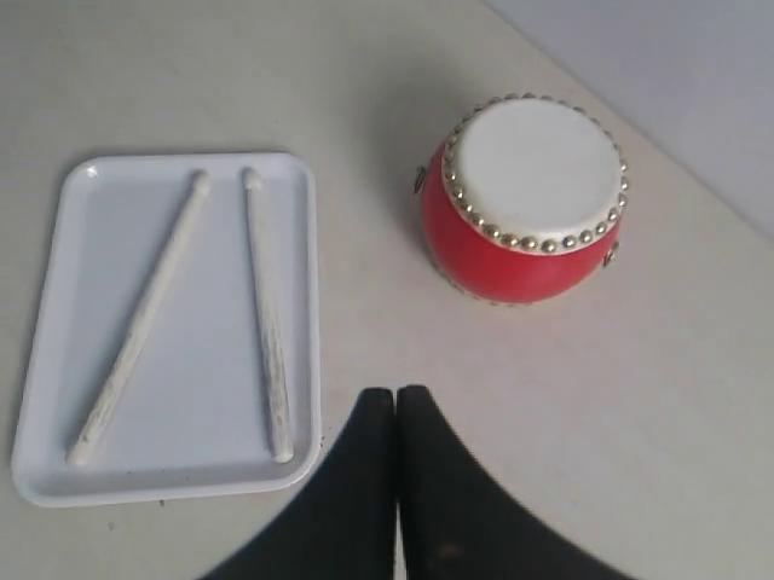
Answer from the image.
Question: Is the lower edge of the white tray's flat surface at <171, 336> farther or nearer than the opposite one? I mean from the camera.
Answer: Nearer.

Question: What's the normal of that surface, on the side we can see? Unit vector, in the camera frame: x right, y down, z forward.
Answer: [0.06, -0.39, -0.92]

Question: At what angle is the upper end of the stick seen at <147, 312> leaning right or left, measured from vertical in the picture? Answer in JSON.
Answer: {"direction": "right", "degrees": 23}

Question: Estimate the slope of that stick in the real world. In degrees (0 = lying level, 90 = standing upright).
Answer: 0°.

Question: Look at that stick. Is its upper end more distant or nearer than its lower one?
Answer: More distant.

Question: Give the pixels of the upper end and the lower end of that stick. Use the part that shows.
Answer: <207, 173> and <79, 466>

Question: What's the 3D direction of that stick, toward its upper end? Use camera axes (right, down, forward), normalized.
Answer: [0.22, -0.89, 0.39]

